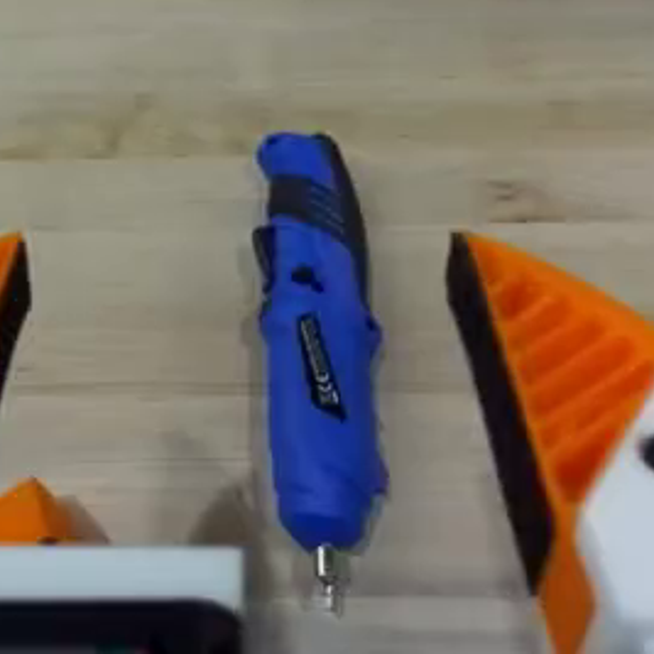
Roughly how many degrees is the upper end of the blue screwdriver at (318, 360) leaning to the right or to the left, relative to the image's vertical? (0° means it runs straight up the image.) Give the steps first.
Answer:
Ends: upper (308, 131); lower (329, 611)
Result: left by 3 degrees
